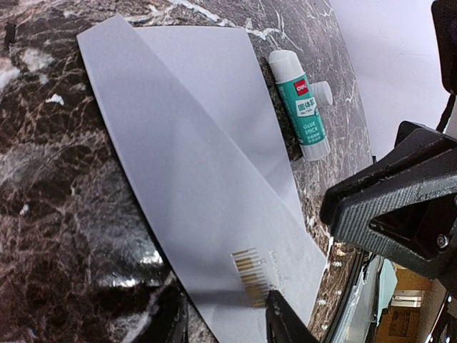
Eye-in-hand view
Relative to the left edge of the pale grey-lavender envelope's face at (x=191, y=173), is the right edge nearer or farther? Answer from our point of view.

farther

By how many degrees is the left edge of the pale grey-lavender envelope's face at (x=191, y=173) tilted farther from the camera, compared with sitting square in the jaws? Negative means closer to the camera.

-46

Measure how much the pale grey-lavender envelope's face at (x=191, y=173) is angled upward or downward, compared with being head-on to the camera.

5 deg up

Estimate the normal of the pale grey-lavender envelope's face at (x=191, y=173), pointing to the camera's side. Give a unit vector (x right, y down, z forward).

x=0.72, y=-0.07, z=-0.69

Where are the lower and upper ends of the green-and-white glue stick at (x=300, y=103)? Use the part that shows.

(x=318, y=159) and (x=279, y=49)

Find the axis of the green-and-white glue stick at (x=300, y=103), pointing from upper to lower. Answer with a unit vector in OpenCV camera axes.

x=0.40, y=0.83, z=0.39

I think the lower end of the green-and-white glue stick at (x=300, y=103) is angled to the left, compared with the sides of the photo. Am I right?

no

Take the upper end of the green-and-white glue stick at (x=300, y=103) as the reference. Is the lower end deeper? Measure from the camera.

yes

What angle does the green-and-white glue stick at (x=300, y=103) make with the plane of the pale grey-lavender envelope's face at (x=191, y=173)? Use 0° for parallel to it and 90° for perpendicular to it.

2 deg

